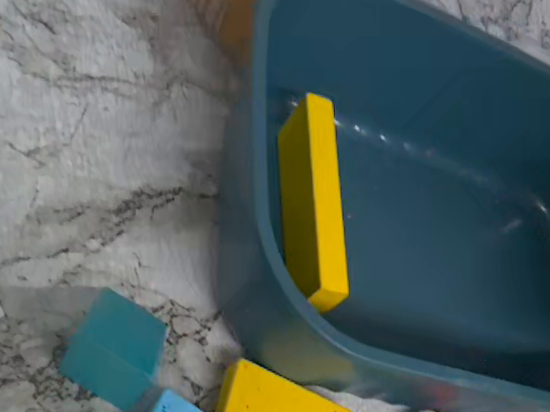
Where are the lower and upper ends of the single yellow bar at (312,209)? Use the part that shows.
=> (321,312) and (302,96)
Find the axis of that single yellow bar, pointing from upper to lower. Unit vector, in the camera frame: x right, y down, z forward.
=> (0.07, 0.82, -0.56)
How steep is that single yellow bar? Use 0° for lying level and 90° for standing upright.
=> 3 deg.
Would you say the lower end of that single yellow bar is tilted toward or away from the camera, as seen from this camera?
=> Toward.
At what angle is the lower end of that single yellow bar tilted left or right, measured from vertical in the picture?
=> 5 deg right.
